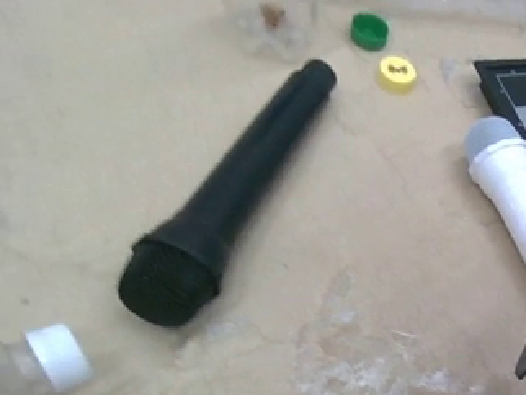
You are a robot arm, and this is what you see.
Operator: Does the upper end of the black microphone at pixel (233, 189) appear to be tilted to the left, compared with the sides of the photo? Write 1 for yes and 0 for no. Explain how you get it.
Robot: Ends: upper (326, 64); lower (139, 317)
Result: 0
